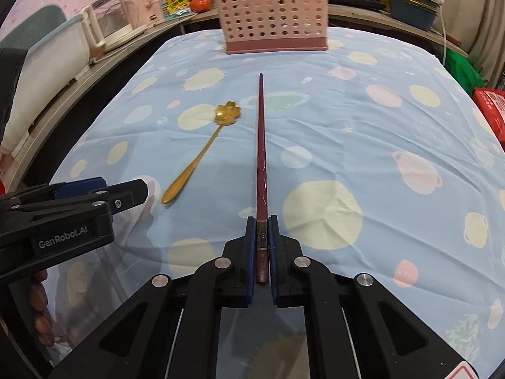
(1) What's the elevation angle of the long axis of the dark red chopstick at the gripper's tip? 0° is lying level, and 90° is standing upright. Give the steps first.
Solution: Ends: lower <262, 284>; upper <261, 73>
Axis, upper to lower (right, down, forward): (-0.02, 0.83, -0.55)
Up: (-0.16, -0.52, -0.84)
Result: 2°
